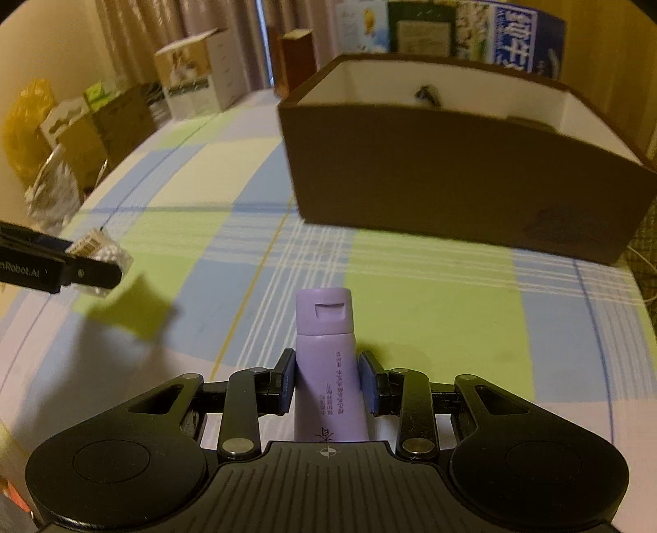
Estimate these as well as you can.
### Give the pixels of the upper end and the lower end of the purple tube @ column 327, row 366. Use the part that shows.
column 323, row 287 and column 332, row 444

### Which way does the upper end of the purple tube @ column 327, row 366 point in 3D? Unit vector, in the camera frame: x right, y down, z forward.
[-0.06, -0.93, 0.37]

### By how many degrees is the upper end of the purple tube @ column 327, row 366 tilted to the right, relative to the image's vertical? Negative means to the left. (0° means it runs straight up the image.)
-3

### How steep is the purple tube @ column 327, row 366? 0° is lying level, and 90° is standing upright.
20 degrees.

